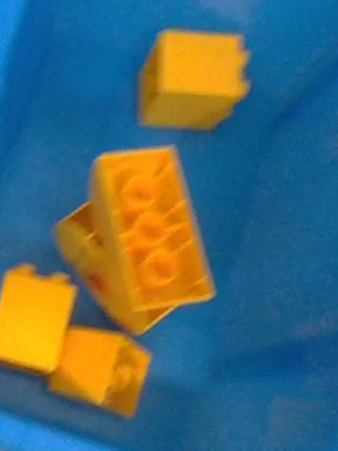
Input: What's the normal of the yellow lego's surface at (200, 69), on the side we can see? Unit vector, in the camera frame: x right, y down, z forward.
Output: [0.32, -0.27, -0.91]
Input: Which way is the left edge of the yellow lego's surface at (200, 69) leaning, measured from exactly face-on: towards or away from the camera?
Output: towards
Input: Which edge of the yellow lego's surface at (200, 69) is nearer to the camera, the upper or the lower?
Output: lower
